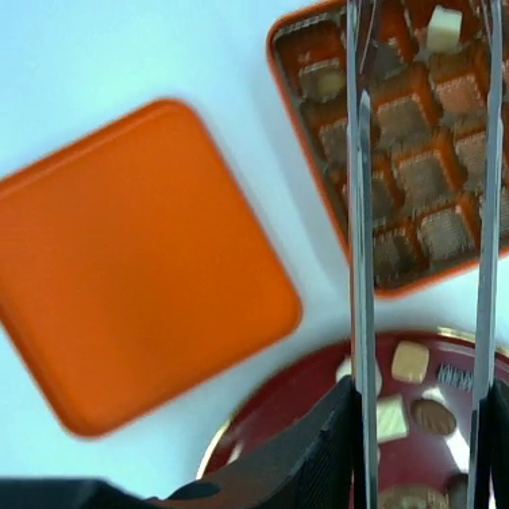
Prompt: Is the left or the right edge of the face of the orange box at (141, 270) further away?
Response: The left edge

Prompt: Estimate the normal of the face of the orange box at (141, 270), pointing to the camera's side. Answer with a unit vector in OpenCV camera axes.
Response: x=-0.26, y=-0.09, z=-0.96

